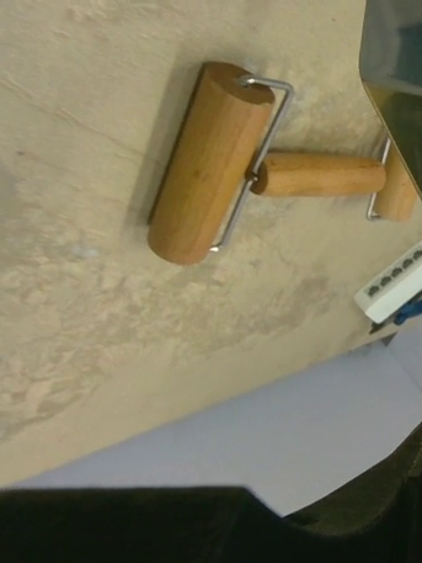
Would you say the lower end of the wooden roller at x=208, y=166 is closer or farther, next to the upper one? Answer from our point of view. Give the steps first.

Ends: lower x=170, y=261; upper x=246, y=70
Axis, upper to lower (right, down, forward): x=-0.28, y=0.67, z=0.69
Result: farther

